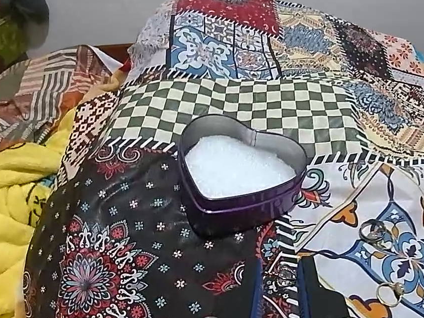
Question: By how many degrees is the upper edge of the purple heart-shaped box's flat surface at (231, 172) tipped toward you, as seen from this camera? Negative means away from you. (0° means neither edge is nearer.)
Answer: -52

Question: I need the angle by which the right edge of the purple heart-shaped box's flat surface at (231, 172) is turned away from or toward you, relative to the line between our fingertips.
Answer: away from me by 9 degrees

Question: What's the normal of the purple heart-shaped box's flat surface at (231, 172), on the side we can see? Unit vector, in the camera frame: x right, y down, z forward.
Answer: [0.03, -0.81, -0.58]

